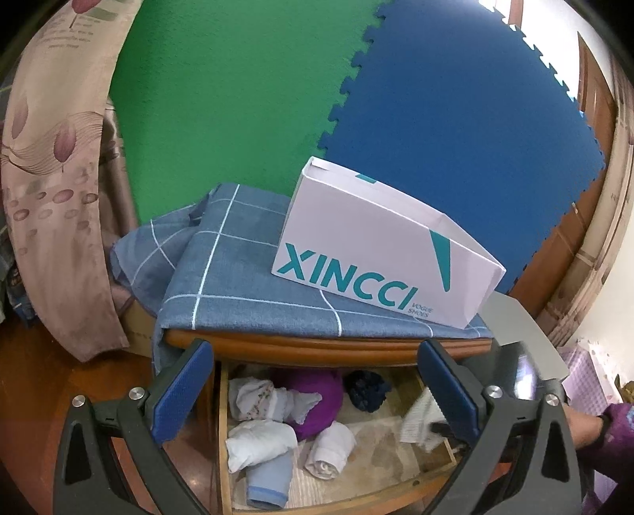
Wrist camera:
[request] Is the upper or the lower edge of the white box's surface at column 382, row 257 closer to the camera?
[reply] the upper edge
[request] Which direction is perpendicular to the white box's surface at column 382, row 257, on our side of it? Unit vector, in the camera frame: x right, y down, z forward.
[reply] (-0.05, 0.50, -0.87)
